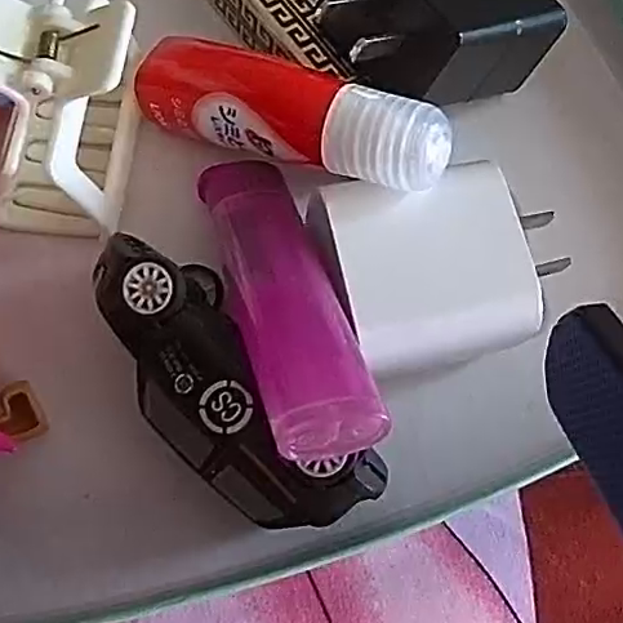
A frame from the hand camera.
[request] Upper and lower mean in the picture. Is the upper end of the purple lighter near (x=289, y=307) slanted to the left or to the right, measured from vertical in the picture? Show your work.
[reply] Ends: upper (x=236, y=157); lower (x=342, y=457)
Result: To the left.
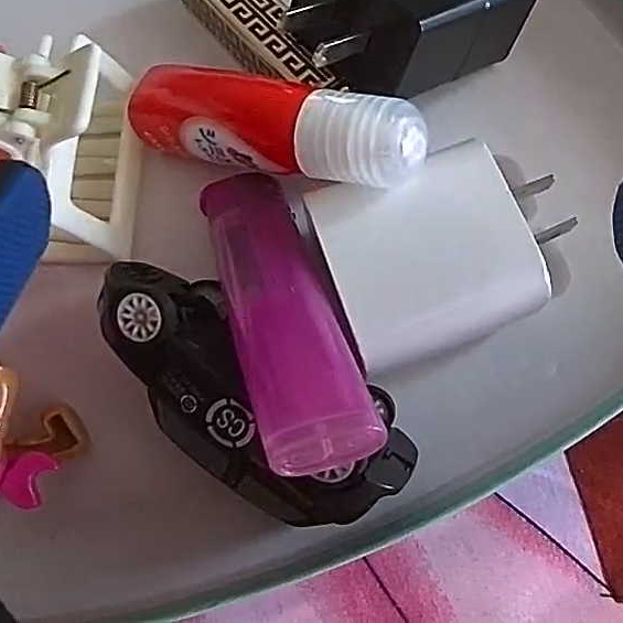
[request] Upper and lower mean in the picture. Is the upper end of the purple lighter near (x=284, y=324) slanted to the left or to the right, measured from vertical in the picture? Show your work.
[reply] Ends: upper (x=237, y=174); lower (x=336, y=471)
Result: To the left.
